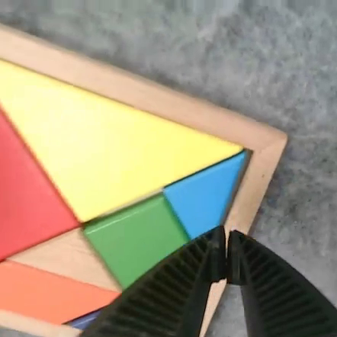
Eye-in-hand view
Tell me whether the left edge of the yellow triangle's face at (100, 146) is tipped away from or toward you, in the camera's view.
away from me
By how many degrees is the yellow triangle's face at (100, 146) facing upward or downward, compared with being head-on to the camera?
15 deg downward
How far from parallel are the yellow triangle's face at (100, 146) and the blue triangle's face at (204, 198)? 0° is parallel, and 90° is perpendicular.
1 deg
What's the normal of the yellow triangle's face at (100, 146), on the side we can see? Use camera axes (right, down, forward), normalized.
x=-0.16, y=0.31, z=-0.94
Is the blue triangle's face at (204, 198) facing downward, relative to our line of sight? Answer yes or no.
yes
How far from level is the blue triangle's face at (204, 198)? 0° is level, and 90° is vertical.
2 deg
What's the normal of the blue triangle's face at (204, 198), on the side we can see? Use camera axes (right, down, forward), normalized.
x=-0.14, y=0.32, z=-0.94
